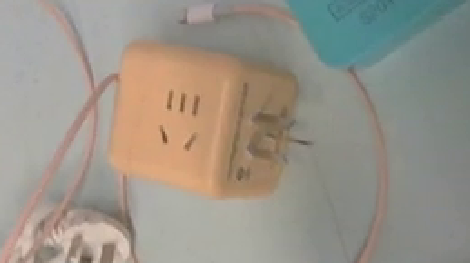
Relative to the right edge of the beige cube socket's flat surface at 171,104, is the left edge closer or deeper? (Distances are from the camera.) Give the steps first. Normal (right, down, forward): (-0.52, -0.04, -0.86)
Result: Deeper.
